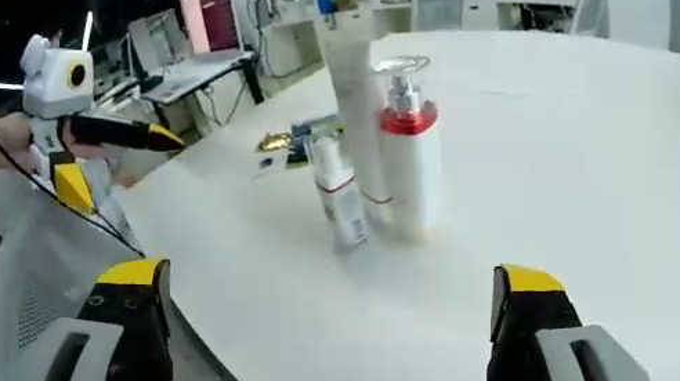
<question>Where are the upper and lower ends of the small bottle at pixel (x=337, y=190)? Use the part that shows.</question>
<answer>(x=319, y=134) and (x=356, y=246)</answer>
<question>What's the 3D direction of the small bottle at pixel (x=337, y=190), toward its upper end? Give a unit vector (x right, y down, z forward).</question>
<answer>(-0.26, -0.80, -0.54)</answer>
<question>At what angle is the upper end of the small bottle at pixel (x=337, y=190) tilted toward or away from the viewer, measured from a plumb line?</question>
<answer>5° away from the viewer.</answer>
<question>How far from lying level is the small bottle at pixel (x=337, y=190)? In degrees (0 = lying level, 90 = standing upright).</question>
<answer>85°.</answer>
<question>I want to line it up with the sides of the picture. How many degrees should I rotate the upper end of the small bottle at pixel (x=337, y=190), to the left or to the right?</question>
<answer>Turn it 18° to the right.</answer>
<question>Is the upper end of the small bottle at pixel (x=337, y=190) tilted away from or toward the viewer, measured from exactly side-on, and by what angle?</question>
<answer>34° toward the viewer.</answer>
